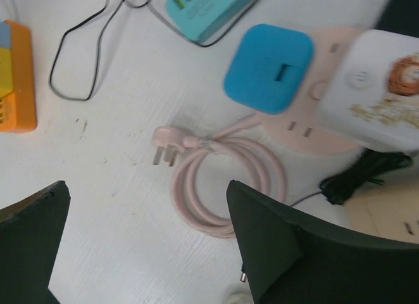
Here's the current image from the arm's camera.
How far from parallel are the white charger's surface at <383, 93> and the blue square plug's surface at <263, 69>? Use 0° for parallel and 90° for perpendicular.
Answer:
4 degrees
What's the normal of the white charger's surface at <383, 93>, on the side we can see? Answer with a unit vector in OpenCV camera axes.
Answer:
x=-0.26, y=-0.04, z=-0.97
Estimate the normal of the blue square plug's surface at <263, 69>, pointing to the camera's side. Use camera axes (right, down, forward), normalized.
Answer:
x=-0.24, y=0.04, z=-0.97
